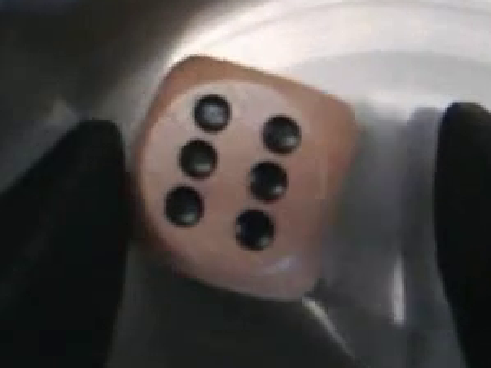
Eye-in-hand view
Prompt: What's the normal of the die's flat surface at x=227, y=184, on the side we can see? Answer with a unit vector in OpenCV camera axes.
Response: x=-0.07, y=0.10, z=-0.99

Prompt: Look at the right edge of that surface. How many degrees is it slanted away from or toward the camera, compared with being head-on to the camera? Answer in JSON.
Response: {"direction": "toward", "degrees": 5}

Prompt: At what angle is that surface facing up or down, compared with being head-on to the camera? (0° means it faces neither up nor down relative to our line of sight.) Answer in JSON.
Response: {"direction": "down", "degrees": 6}

